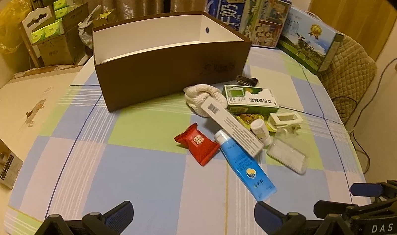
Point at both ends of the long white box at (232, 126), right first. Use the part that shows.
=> (258, 152) and (204, 100)
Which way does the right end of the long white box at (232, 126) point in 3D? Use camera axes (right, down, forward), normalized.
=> x=0.70, y=0.66, z=-0.26
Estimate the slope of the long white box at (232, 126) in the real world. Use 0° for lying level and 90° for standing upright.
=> 11°.
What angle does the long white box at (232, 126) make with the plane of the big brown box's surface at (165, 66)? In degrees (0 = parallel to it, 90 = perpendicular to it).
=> 68°.
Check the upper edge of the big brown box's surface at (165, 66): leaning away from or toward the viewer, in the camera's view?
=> Toward.
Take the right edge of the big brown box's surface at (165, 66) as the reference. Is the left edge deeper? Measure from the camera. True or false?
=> False.
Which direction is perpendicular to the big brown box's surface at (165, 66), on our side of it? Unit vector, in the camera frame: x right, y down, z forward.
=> x=0.45, y=0.71, z=-0.55
